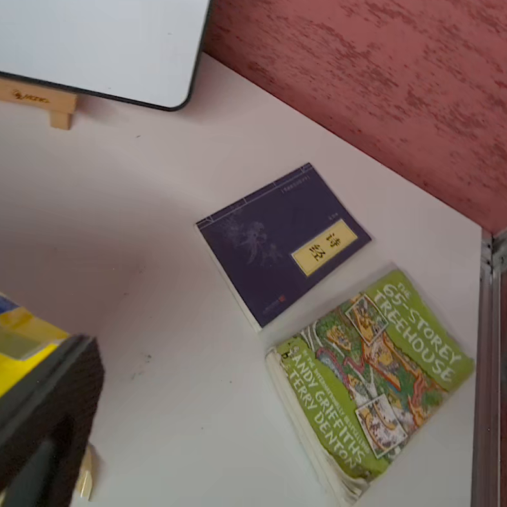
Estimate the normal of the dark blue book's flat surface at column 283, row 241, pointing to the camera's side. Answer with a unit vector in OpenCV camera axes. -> x=0.26, y=-0.45, z=-0.86
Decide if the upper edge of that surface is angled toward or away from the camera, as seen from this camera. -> away from the camera
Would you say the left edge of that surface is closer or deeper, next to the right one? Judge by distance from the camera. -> closer
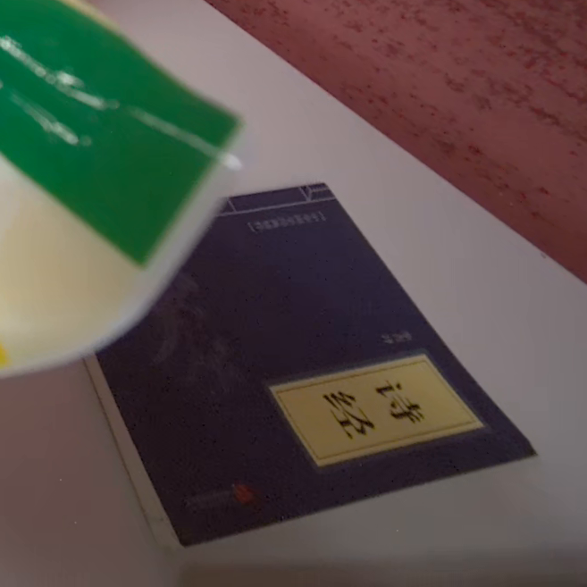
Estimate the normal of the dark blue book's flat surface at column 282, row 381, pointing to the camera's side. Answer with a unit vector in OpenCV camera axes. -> x=0.59, y=-0.43, z=-0.69
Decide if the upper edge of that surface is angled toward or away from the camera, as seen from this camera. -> away from the camera
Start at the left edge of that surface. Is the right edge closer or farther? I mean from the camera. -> farther
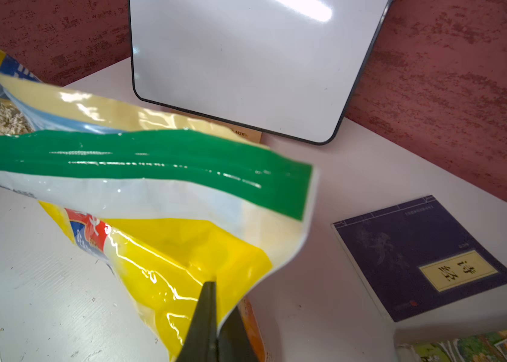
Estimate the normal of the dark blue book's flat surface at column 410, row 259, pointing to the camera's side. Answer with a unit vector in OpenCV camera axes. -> x=0.09, y=-0.60, z=-0.80
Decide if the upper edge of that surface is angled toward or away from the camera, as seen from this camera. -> away from the camera
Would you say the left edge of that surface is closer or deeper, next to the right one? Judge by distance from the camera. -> closer
